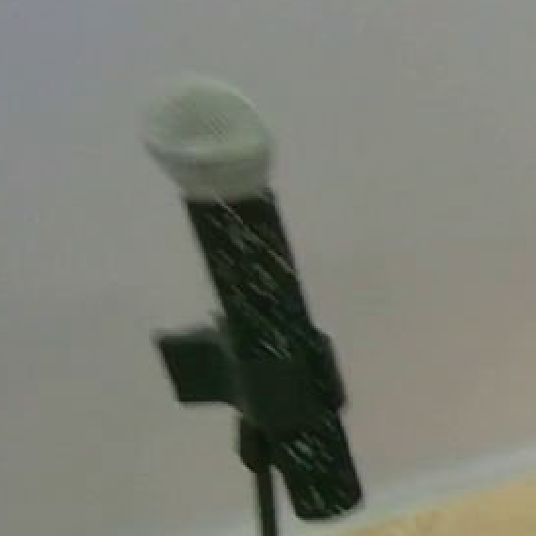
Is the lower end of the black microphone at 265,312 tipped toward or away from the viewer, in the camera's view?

away

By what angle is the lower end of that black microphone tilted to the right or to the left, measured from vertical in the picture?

16 degrees right

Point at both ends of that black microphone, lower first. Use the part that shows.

326,519 and 196,77

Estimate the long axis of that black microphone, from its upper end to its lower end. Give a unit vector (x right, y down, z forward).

x=0.19, y=0.95, z=0.25

